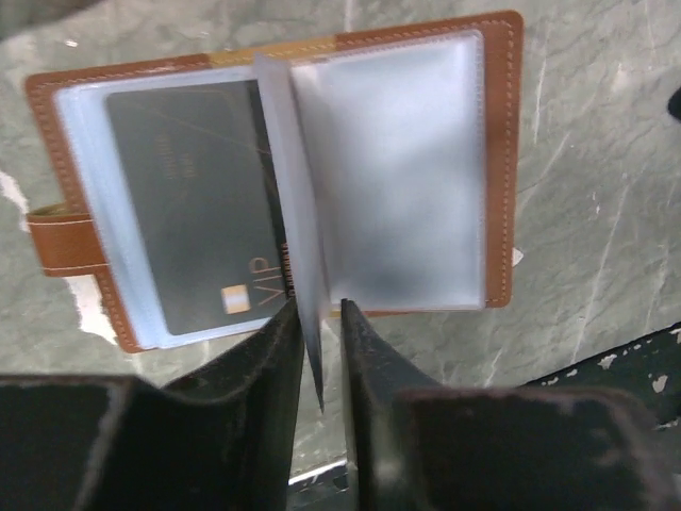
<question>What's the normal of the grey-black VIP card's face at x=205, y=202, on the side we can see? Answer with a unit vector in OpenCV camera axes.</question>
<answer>(0.19, 0.32, -0.93)</answer>
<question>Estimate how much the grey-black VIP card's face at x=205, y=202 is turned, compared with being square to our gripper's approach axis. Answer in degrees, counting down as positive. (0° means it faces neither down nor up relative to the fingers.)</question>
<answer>-30</answer>
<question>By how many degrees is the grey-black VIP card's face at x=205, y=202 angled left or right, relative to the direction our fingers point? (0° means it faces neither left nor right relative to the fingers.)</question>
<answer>Right by 14 deg.</answer>
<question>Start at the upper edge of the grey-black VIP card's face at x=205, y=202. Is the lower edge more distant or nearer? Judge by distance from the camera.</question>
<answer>More distant.</answer>
